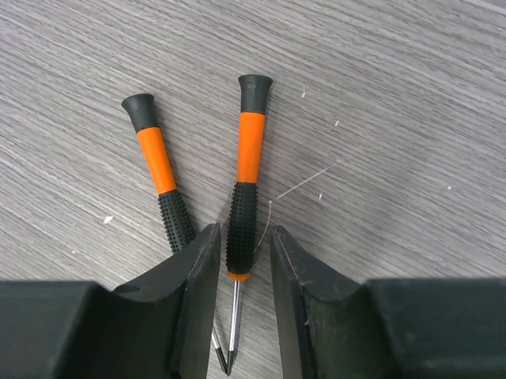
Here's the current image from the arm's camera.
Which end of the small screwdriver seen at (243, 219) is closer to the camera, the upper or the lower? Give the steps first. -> Ends: lower (230, 375); upper (255, 74)
Axis, upper to lower (right, down, forward): (-0.09, 0.98, 0.15)
Result: upper
